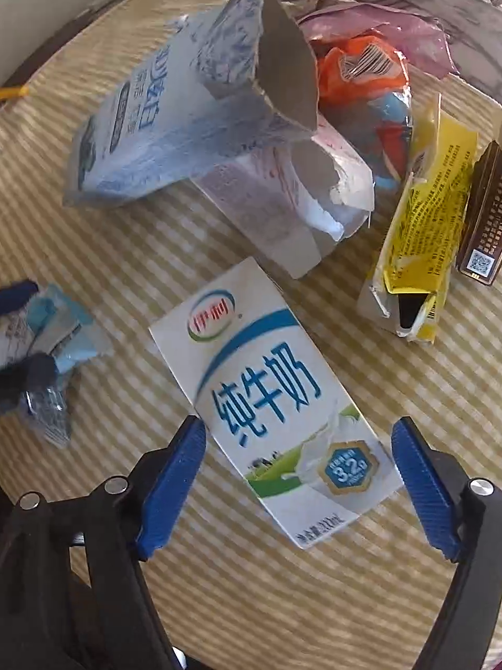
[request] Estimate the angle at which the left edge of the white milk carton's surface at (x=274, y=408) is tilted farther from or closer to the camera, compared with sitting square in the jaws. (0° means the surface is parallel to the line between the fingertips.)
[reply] 1° closer to the camera
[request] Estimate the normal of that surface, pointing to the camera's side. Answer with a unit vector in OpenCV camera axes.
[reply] x=-0.13, y=-0.12, z=-0.98
